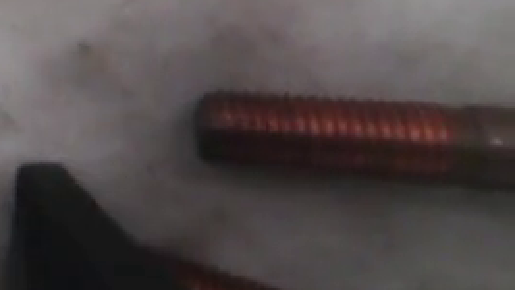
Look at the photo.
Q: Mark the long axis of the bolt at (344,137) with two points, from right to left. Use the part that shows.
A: (514,150) and (195,125)
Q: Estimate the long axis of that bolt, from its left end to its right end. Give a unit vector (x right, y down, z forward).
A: [0.99, 0.05, 0.15]
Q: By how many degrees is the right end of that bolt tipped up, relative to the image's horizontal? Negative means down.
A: -5
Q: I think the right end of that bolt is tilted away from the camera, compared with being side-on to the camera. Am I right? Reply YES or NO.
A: YES
